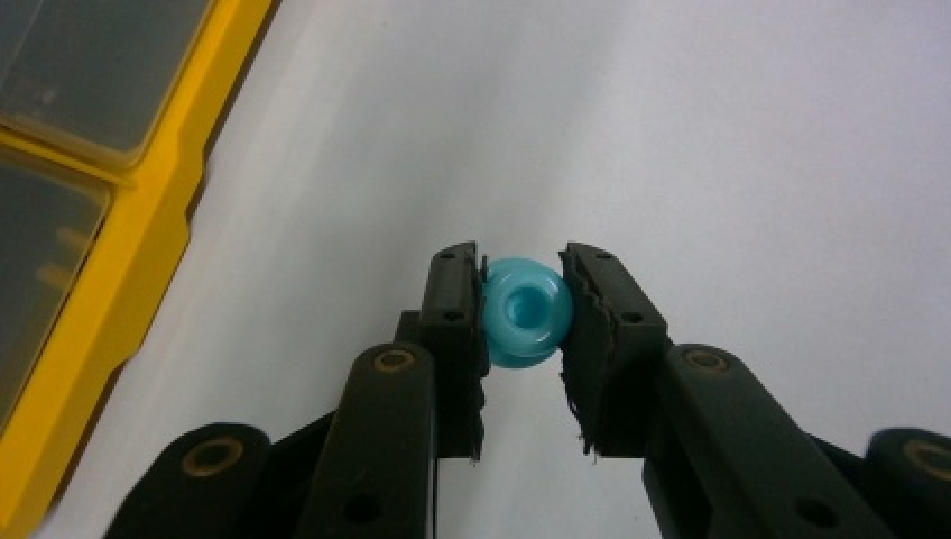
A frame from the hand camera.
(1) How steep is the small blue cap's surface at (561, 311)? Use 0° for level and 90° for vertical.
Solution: 8 degrees
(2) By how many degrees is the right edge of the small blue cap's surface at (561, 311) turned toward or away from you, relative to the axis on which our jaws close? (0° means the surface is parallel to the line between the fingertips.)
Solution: 2 degrees away from me
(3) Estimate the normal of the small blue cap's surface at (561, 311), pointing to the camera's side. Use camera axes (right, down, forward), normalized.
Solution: [0.03, -0.15, -0.99]
